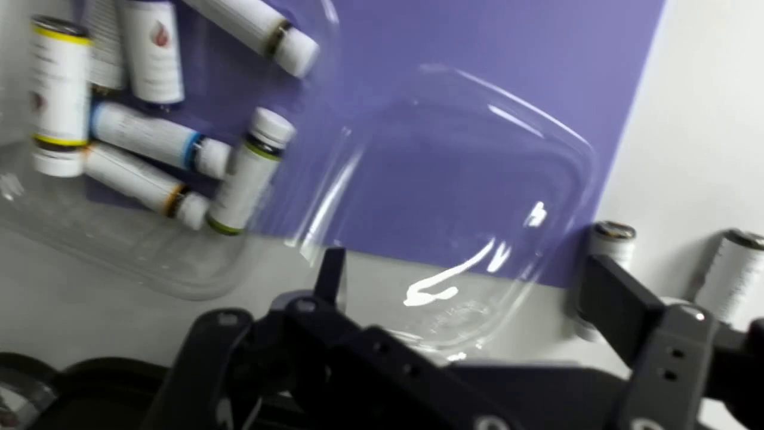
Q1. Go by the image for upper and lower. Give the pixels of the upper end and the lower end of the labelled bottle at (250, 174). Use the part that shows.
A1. (278, 114) and (221, 233)

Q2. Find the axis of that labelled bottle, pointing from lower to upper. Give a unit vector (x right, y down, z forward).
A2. [0.49, -0.82, -0.29]

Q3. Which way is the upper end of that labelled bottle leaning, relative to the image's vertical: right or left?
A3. Right

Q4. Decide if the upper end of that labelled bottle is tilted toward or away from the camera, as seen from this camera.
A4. Toward the camera

